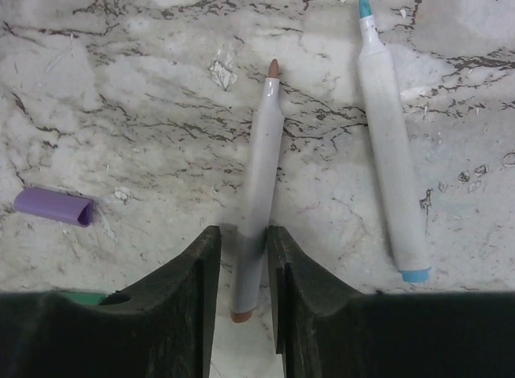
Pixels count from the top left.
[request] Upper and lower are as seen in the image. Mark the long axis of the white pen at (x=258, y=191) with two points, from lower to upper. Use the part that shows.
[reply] (x=240, y=323) and (x=275, y=59)
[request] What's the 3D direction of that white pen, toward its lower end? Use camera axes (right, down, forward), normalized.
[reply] [-0.13, 0.96, 0.23]
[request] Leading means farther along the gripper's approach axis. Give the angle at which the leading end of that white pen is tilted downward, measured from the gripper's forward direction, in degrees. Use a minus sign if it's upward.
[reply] -54
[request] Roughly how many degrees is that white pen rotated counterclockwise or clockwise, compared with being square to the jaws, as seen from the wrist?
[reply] Clockwise by 9°
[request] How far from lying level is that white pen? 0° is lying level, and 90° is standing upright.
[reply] 0°
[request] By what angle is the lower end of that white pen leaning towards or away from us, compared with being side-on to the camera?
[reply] Away from us by 16°
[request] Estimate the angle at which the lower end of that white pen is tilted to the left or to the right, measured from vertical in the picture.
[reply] To the left by 7°
